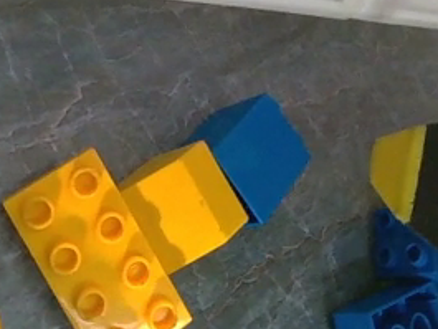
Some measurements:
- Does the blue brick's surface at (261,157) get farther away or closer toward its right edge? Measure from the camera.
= farther away
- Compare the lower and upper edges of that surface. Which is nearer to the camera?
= lower
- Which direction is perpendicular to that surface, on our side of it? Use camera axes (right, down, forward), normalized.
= (0.62, -0.16, -0.76)
